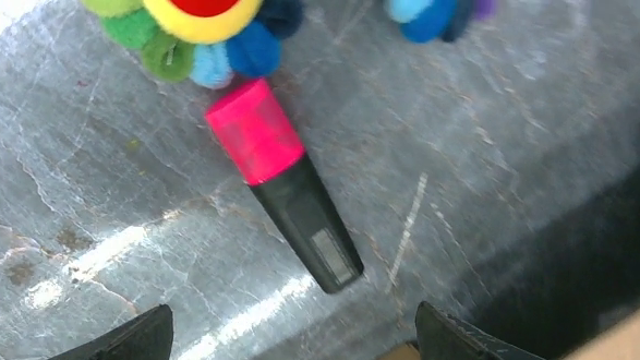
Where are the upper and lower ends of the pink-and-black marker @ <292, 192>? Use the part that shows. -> <231, 92> and <348, 284>
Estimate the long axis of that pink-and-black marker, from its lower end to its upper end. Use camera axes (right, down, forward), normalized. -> x=-0.43, y=-0.76, z=-0.48
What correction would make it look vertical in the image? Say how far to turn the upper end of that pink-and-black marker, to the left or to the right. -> Turn it right by 31°.
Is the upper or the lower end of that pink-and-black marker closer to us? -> Upper.
